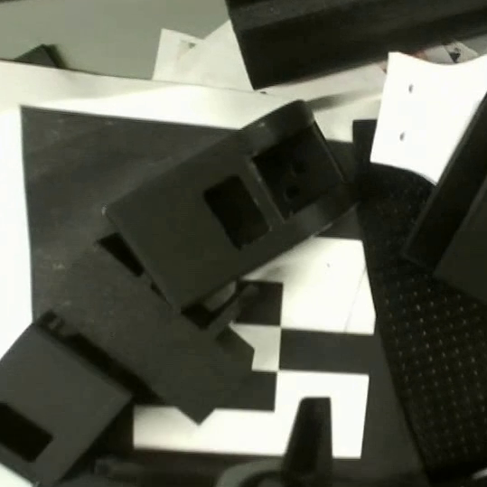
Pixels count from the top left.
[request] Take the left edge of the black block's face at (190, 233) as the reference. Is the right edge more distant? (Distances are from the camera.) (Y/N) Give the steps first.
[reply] Normal (right, down, forward): (-0.09, 0.13, -0.99)
Result: N
